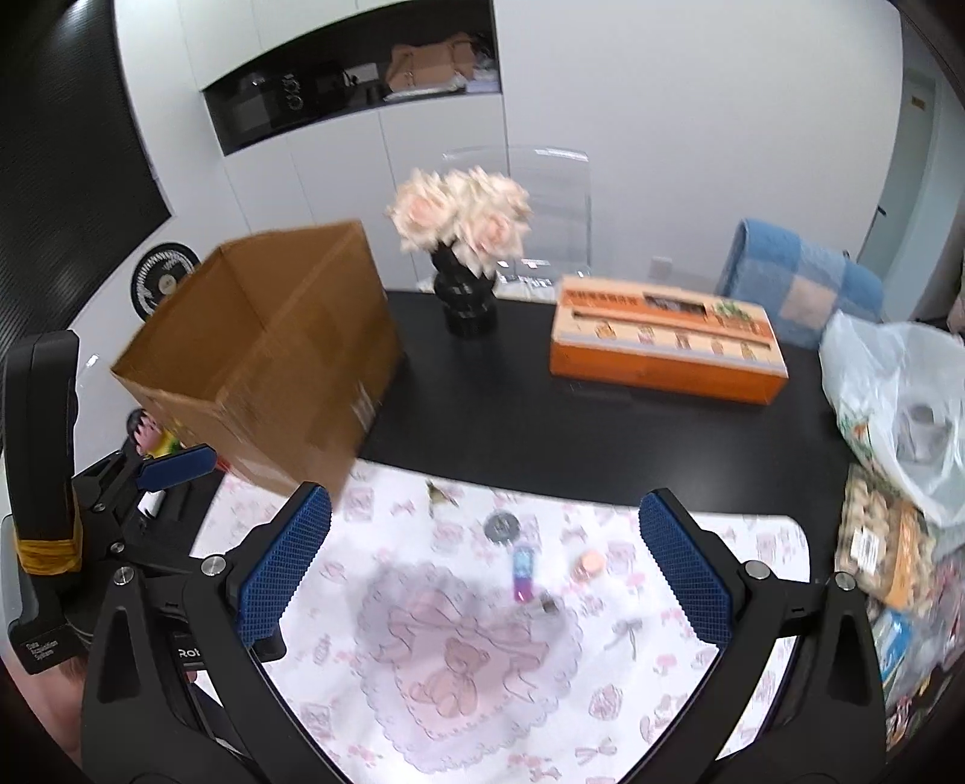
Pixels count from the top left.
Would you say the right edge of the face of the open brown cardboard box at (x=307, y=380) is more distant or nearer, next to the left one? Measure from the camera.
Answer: More distant
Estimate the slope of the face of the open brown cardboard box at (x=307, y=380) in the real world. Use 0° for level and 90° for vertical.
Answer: 89°
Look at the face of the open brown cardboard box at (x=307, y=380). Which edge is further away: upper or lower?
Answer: The lower edge
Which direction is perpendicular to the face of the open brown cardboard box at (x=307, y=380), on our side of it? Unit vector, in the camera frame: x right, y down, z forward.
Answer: [0.96, 0.13, -0.23]
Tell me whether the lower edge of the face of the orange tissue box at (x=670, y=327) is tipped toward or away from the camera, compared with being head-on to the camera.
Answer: Toward the camera
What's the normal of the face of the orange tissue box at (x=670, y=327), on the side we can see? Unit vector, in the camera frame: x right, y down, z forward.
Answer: [-0.11, -0.58, -0.80]
